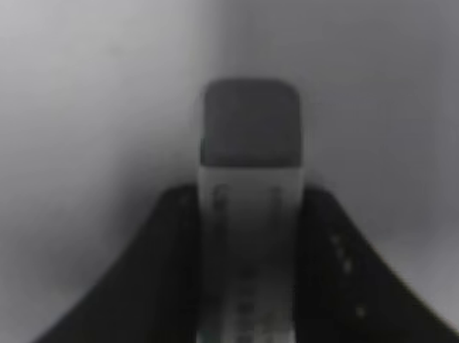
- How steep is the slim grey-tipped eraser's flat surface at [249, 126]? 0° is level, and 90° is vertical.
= 54 degrees
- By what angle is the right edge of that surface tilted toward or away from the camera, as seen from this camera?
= Toward by 5 degrees
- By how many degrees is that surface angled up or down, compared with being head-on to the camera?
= Up by 23 degrees
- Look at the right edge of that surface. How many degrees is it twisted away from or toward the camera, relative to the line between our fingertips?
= Toward by 6 degrees
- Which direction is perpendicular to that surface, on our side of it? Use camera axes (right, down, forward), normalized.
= (-0.11, -0.33, -0.94)
